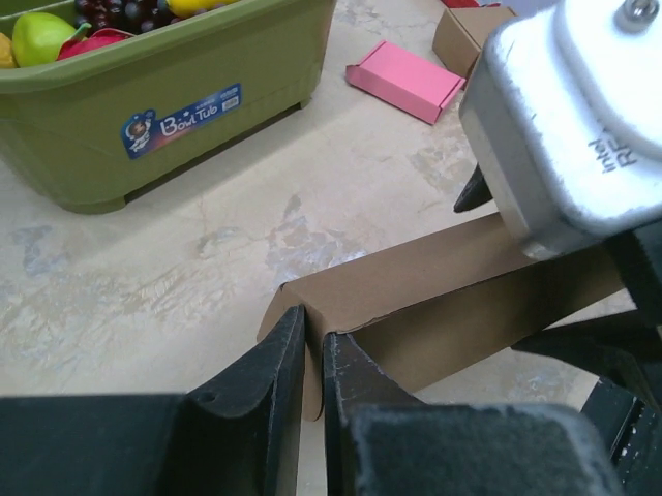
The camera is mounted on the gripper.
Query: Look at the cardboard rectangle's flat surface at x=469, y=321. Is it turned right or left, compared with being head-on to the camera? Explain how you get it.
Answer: Normal (right, down, forward): x=0.43, y=0.16, z=-0.89
Result: right
